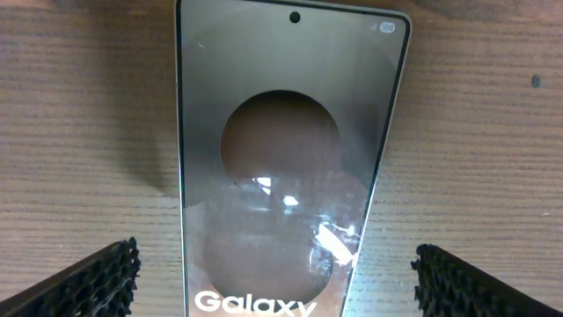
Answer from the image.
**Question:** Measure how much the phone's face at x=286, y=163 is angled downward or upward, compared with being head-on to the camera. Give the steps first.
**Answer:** Normal (right, down, forward): [0.02, 0.31, -0.95]
Result: 19 degrees down

